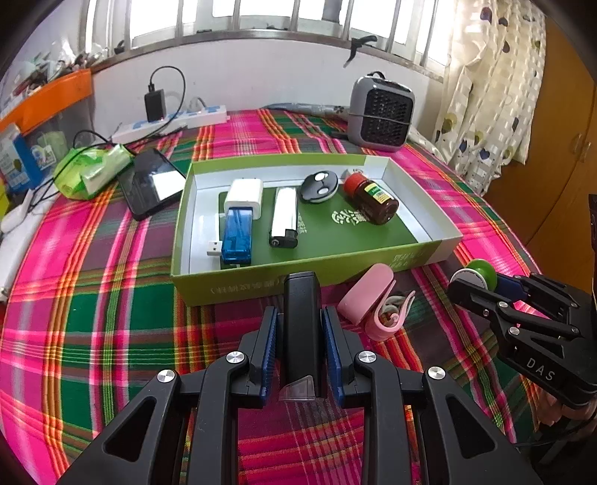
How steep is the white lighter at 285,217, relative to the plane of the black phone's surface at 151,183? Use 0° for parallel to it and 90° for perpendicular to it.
2°
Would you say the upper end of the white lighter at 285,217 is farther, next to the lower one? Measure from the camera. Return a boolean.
true
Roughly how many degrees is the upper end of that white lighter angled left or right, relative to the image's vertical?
4° right
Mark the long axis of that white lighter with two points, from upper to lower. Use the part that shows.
287,187 and 283,248
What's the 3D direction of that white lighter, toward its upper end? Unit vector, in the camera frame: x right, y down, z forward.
x=0.01, y=-0.72, z=0.69
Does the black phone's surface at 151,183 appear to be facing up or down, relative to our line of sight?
up
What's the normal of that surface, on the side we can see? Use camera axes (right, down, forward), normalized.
x=0.11, y=-0.67, z=-0.74
